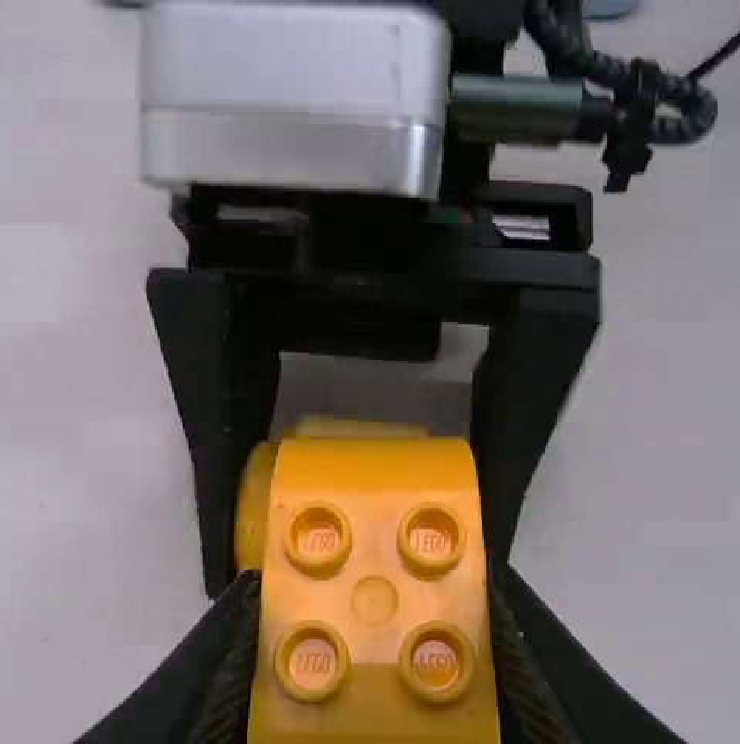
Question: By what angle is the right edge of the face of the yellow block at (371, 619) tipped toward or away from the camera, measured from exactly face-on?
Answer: 0°

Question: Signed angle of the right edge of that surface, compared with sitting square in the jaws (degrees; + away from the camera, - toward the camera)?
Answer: 0

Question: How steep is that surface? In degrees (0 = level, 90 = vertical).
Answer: 9°

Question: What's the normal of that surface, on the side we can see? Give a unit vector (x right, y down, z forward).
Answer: [0.00, -0.50, -0.86]

